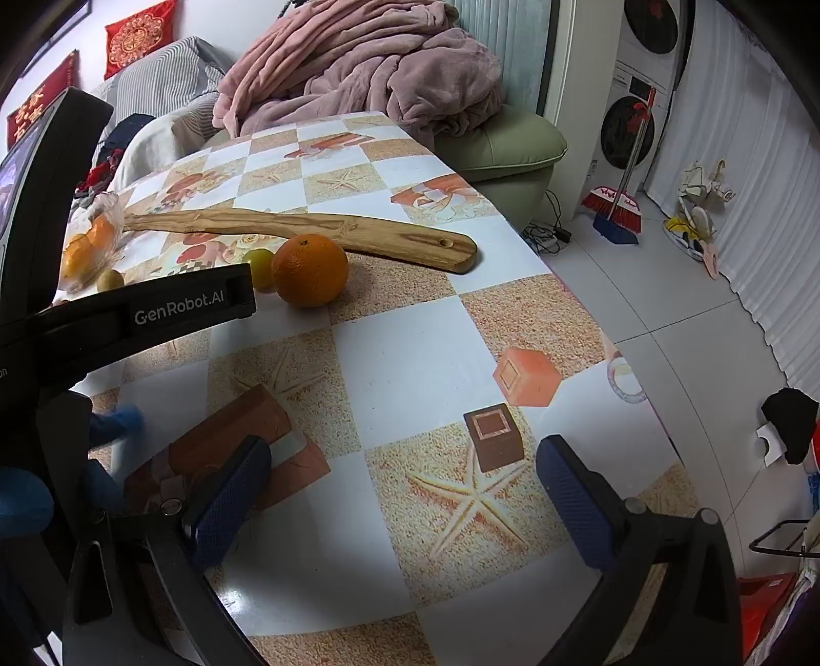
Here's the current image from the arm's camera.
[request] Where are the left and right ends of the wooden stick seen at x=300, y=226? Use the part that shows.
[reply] x=125, y=221 and x=476, y=256
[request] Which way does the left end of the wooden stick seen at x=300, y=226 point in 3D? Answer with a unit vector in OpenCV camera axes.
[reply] x=-0.95, y=-0.25, z=0.17
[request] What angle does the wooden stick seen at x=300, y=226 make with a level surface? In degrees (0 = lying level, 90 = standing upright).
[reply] 0°
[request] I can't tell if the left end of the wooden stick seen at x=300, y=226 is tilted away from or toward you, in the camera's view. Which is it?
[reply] Away
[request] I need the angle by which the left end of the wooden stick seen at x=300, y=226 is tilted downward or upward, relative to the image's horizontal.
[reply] 6° up
